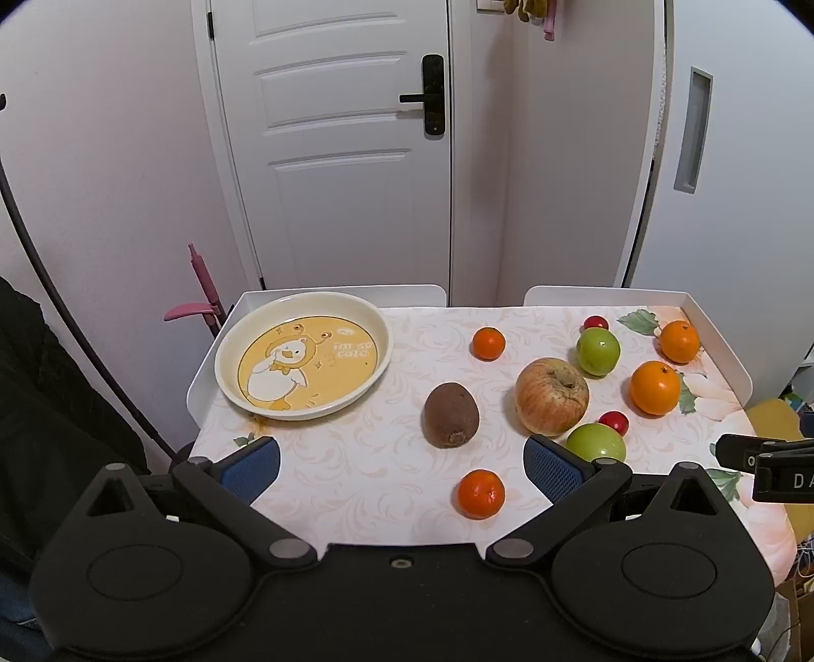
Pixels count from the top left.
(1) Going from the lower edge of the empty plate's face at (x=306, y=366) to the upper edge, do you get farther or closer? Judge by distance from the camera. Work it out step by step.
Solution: Normal (right, down, forward): [-0.01, -0.77, -0.64]
Result: farther
